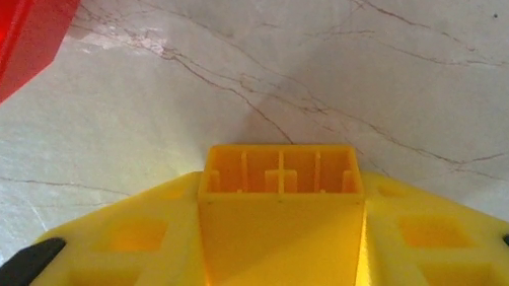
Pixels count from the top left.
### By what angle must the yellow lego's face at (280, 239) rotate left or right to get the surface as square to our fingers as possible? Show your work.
Normal (right, down, forward): (-0.04, 0.59, -0.80)
Fingers: (0.05, -0.64, 0.76)
Result: 0 degrees.

